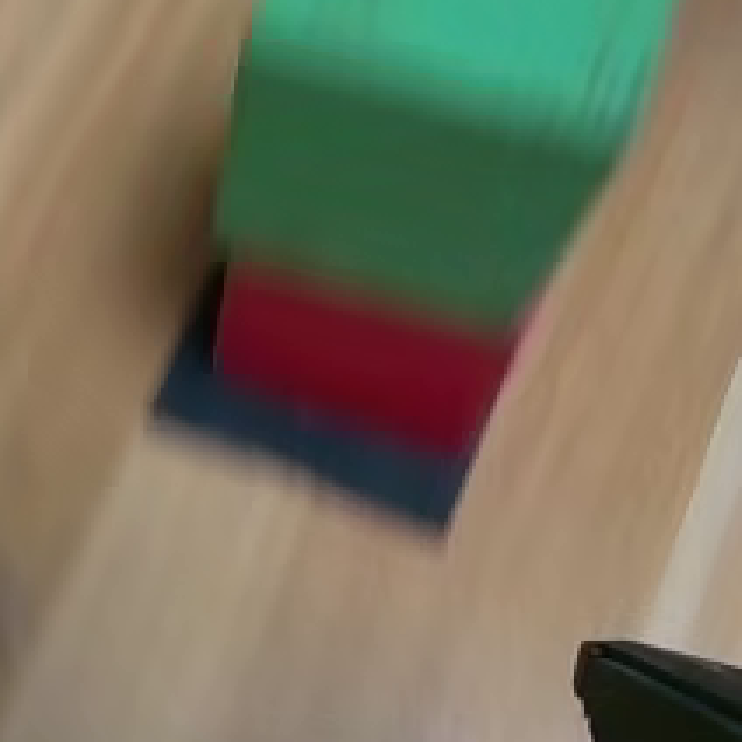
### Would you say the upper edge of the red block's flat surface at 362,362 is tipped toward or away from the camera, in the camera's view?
Toward the camera.

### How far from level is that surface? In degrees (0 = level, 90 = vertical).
89°.

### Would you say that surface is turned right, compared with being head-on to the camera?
No.

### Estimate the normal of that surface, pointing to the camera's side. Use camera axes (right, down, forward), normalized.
[-0.27, 0.83, -0.49]

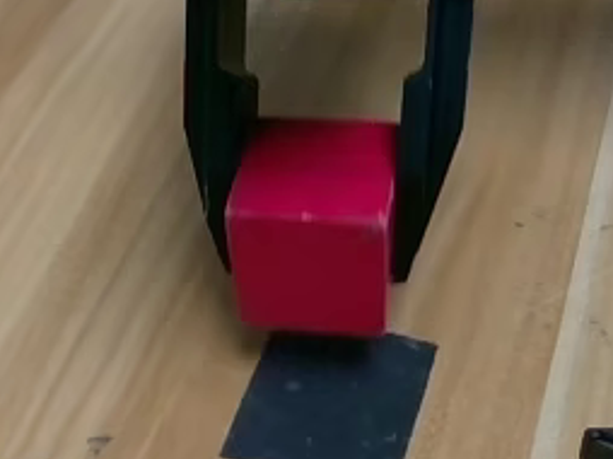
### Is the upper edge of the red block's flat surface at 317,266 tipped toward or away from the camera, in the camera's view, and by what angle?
Toward the camera by 39°.

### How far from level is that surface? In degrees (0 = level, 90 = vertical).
82°.

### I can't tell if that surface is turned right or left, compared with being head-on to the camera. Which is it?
Left.

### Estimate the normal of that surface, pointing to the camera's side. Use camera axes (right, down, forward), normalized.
[-0.19, 0.60, -0.78]

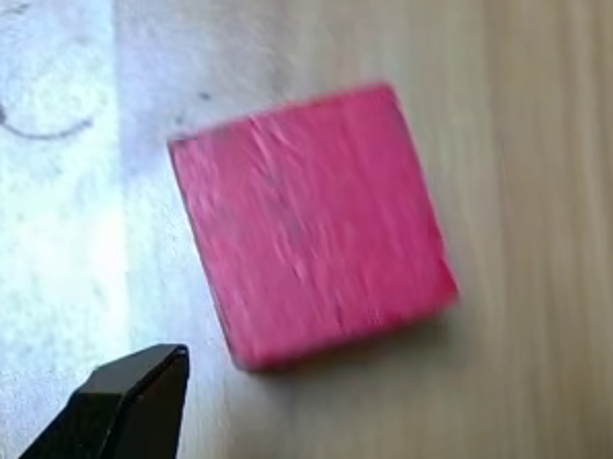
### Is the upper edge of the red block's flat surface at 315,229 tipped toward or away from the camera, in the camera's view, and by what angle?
Away from the camera by 13°.

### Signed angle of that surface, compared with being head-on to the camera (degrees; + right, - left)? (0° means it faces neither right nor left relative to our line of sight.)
2

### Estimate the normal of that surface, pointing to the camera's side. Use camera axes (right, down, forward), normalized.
[0.02, -0.22, -0.97]

